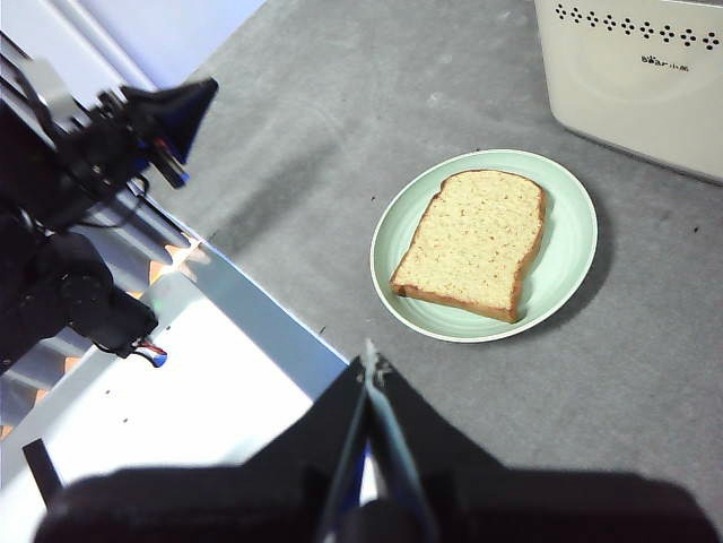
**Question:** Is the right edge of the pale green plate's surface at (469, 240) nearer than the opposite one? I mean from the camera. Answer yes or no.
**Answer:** Yes

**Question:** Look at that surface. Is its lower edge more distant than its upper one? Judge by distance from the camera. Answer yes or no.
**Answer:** No

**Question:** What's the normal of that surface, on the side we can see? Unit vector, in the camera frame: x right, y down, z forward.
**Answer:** x=-0.40, y=-0.47, z=-0.79

